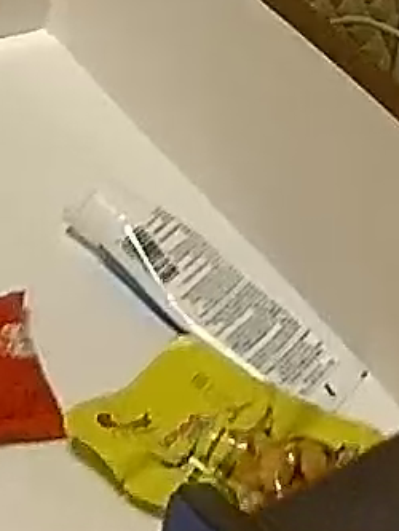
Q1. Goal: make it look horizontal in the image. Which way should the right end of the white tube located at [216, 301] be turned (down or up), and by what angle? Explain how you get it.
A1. Ends: right [355, 405]; left [76, 199]
Result: turn it up by 36°

